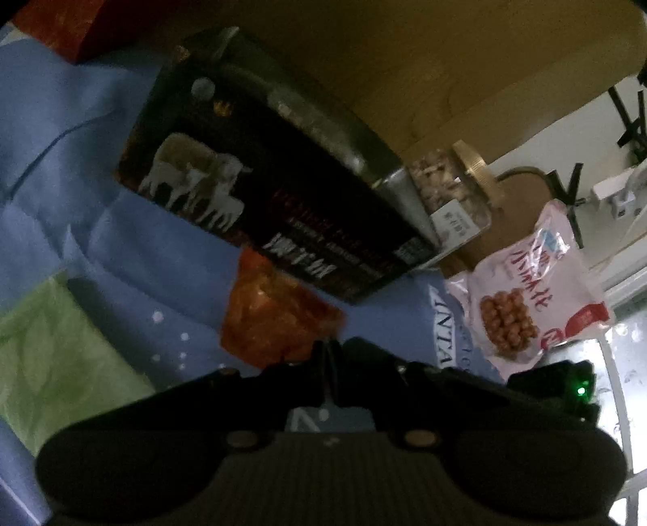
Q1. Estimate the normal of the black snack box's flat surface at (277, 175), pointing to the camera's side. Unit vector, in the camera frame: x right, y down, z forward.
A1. [0.06, 0.75, -0.66]

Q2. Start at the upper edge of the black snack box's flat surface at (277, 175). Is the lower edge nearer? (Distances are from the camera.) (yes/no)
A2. no

